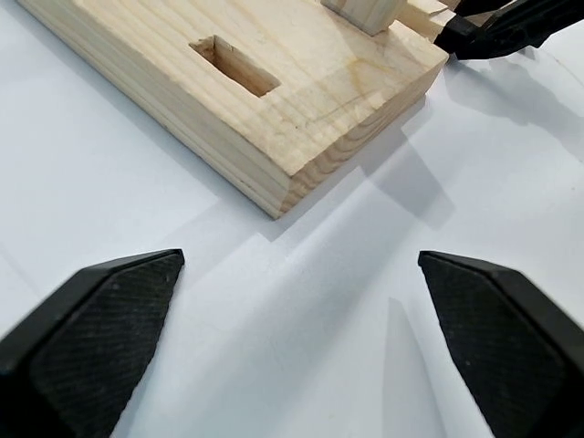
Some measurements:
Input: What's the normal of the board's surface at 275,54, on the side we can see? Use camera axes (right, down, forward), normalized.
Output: (0.21, -0.53, -0.82)
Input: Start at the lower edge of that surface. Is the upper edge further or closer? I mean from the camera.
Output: Further.
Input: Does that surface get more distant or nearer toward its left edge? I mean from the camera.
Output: Nearer.
